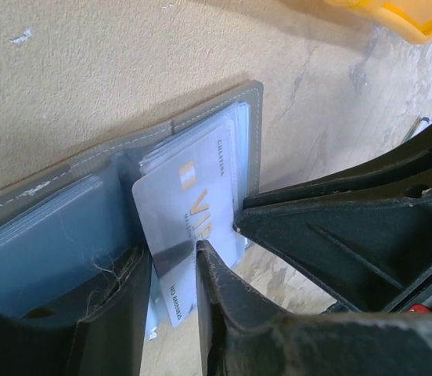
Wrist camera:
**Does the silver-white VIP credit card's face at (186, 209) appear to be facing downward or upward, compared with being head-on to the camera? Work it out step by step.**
Normal (right, down, forward): [0.76, 0.29, -0.58]
Result: Down

